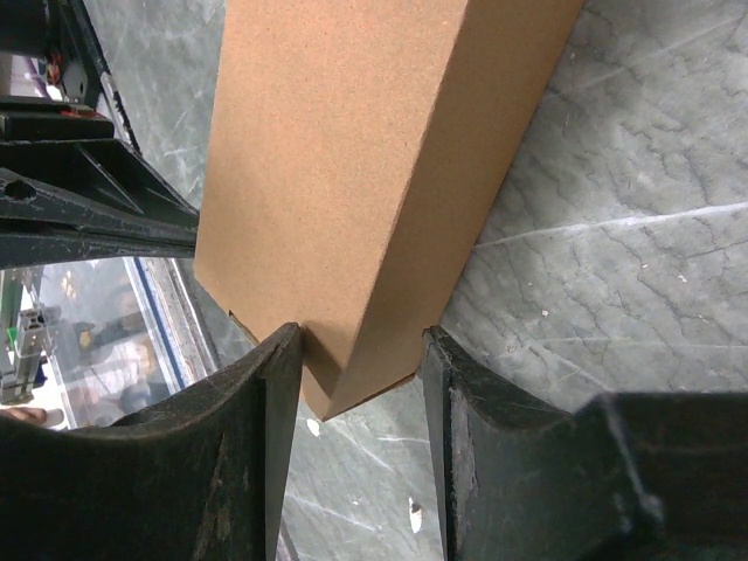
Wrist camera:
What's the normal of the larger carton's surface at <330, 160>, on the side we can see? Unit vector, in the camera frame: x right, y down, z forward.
(-0.68, 0.18, -0.71)
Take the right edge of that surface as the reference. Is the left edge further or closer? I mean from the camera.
further
